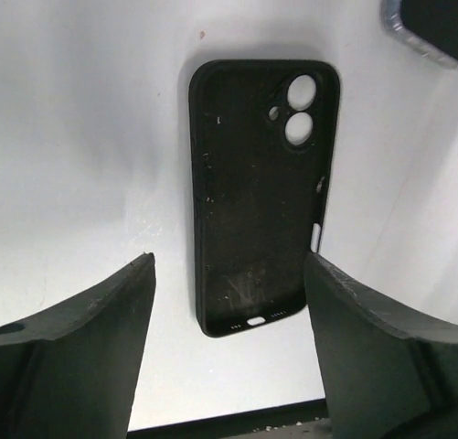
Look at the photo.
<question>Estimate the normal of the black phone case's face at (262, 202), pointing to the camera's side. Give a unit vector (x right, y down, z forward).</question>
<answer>(0.41, 0.41, -0.81)</answer>
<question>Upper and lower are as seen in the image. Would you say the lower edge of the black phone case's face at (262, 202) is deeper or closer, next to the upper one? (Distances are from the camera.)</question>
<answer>deeper</answer>
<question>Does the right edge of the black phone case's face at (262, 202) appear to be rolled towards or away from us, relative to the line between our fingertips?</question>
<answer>away</answer>
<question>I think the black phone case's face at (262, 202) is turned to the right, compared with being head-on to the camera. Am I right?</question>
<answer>yes</answer>
